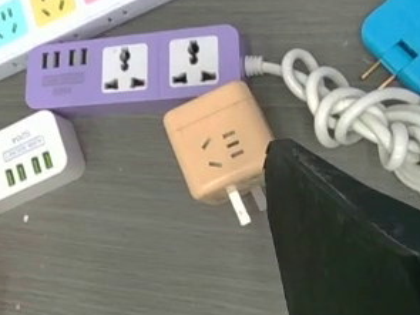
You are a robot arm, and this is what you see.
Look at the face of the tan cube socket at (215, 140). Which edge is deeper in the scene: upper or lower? upper
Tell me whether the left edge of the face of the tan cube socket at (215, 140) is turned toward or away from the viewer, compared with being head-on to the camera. away
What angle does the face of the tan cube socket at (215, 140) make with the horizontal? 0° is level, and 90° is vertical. 1°
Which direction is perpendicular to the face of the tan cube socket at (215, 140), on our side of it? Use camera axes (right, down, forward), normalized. (-0.23, -0.16, -0.96)
